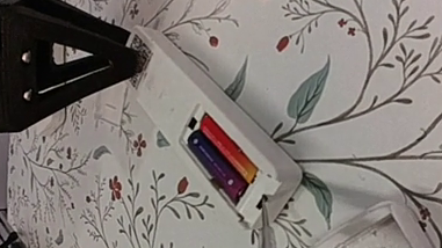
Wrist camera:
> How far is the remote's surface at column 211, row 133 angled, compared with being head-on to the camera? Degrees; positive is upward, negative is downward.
5
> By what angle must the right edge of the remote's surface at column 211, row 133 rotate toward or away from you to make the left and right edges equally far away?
turn it 45 deg away from me
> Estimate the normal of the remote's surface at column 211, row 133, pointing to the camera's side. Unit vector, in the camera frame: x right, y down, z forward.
(-0.70, -0.08, -0.71)
